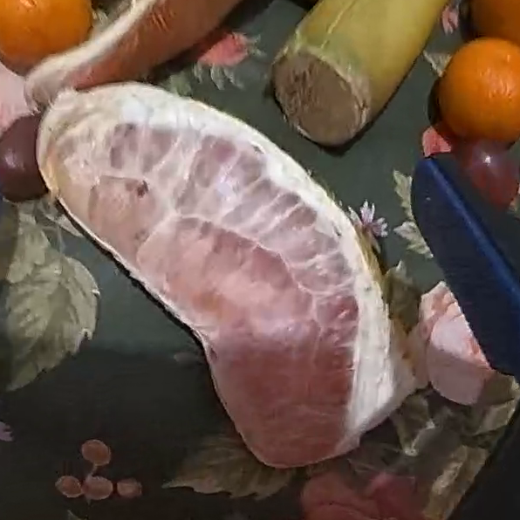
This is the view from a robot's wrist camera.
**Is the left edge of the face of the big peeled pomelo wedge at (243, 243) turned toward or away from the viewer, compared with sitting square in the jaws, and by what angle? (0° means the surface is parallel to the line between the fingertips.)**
0 degrees

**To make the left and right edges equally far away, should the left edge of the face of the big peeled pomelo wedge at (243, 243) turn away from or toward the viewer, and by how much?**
turn it 5 degrees away from the viewer

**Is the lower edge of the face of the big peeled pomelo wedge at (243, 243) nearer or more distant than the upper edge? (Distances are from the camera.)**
nearer

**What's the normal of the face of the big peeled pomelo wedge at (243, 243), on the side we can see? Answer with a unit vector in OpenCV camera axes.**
(0.11, -0.11, -0.99)

